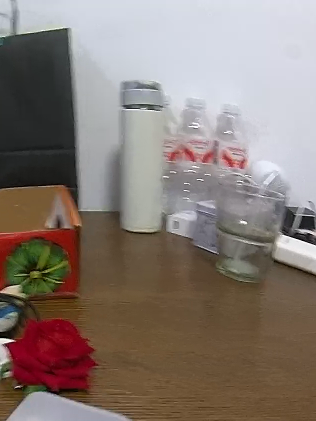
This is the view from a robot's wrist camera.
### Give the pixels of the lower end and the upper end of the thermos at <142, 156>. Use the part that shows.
<138, 233> and <142, 80>

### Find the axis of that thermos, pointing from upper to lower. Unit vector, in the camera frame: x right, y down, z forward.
x=-0.09, y=0.98, z=0.19

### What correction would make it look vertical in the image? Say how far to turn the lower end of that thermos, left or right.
Turn it right by 2°

